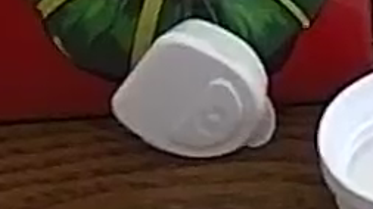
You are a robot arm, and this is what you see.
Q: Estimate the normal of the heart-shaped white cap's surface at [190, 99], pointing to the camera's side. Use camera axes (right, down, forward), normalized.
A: x=-0.15, y=0.57, z=-0.81
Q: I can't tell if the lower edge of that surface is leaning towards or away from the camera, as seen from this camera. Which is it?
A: away
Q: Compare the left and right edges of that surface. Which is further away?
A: left
